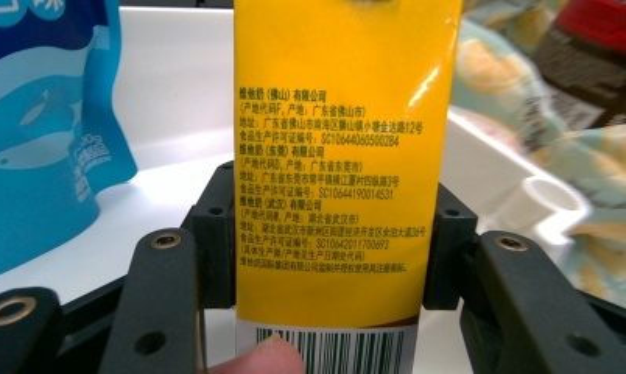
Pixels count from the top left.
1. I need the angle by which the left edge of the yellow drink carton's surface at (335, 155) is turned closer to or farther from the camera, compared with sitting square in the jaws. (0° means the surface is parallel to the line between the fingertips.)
0 degrees.
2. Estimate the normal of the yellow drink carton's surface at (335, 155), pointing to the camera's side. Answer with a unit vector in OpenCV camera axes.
[0.05, 0.23, -0.97]
